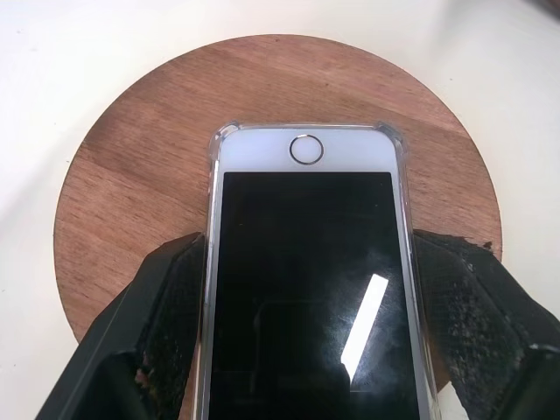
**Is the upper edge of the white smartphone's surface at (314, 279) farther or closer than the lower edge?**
Farther

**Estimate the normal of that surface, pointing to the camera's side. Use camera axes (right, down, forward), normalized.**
x=-0.02, y=-0.40, z=-0.92

